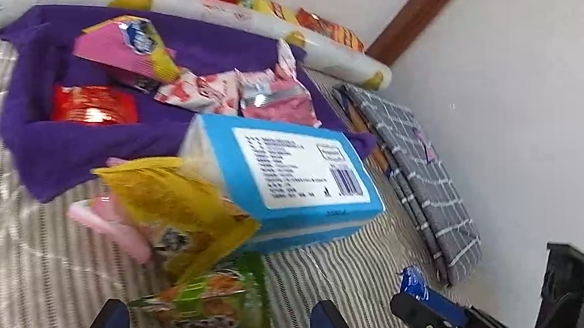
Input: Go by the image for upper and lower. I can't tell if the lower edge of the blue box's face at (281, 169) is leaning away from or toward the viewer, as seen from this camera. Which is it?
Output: toward the viewer
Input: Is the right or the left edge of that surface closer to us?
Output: the left edge
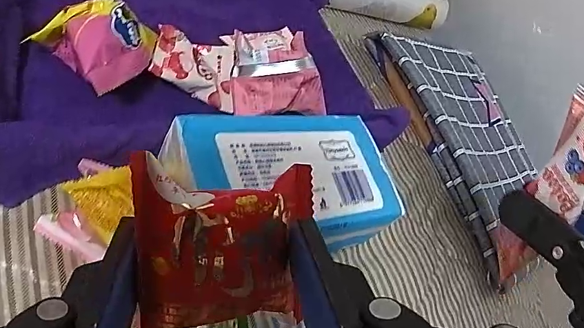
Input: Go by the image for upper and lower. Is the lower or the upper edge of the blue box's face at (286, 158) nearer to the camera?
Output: the lower edge
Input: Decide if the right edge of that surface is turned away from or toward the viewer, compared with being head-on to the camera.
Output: away from the viewer
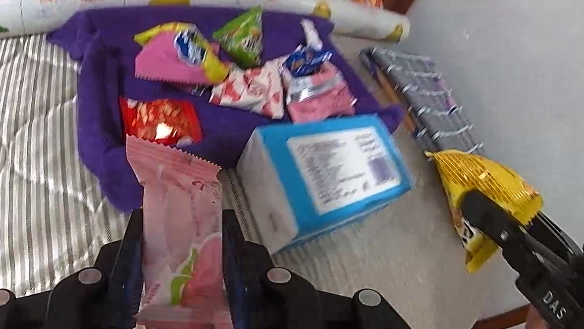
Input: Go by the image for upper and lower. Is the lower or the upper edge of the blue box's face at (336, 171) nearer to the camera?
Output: the lower edge
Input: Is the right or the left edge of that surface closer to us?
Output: the left edge
